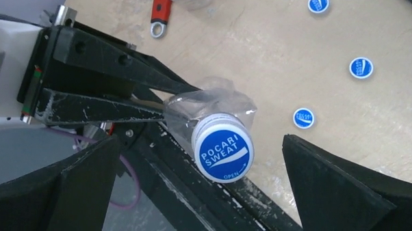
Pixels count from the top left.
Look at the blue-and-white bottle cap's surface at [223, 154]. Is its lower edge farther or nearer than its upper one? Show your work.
Normal (right, down, forward): (-0.08, 0.15, -0.99)
Result: Farther
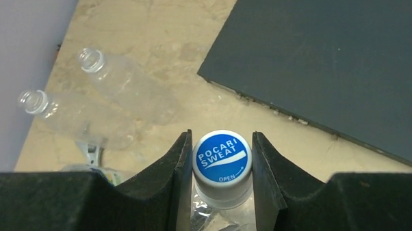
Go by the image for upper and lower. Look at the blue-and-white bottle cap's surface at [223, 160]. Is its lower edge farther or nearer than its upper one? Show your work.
Normal (right, down, forward): (-0.06, -0.64, -0.77)
Result: Nearer
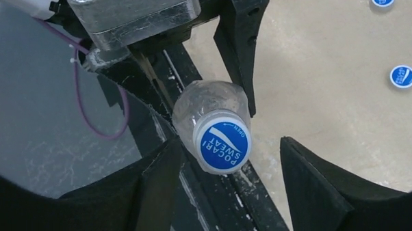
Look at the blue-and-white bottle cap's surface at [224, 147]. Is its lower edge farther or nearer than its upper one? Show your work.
Normal (right, down, forward): (0.00, 0.10, -0.99)
Result: Farther
